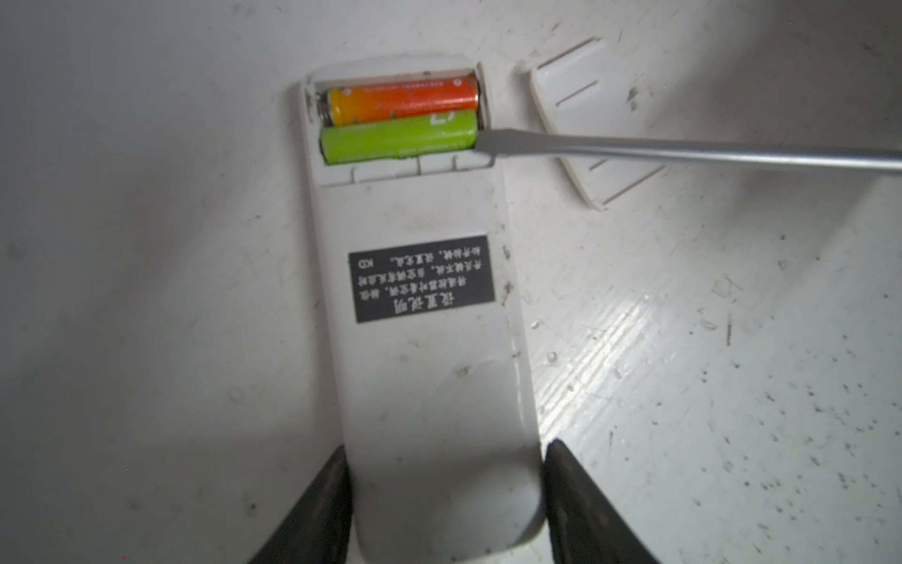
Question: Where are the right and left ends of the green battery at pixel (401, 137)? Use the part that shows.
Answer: (477, 128) and (321, 147)

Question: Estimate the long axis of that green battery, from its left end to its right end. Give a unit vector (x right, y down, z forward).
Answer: (0.98, -0.16, 0.11)

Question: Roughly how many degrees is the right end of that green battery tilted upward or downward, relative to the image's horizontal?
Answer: 7 degrees up

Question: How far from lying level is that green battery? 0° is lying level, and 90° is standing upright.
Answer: 0 degrees

